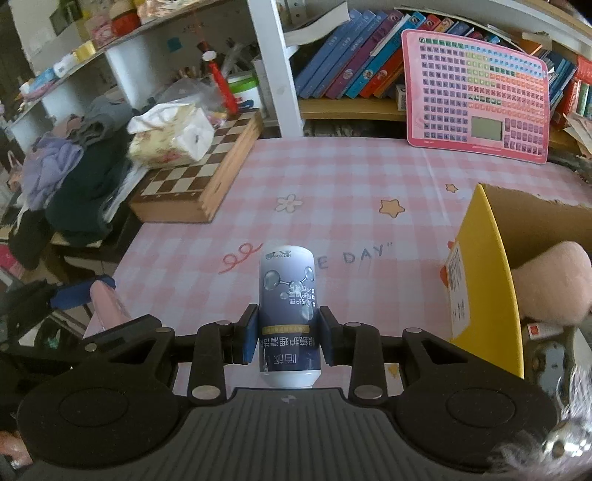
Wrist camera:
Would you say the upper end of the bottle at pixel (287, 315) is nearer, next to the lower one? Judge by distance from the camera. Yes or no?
No
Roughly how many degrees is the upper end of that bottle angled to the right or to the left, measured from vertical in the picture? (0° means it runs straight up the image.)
1° left
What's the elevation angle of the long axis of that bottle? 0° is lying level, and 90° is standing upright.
14°
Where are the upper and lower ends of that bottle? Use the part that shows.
(286, 244) and (288, 387)
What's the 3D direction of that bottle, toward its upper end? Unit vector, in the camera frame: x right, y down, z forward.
(-0.03, -0.90, 0.44)
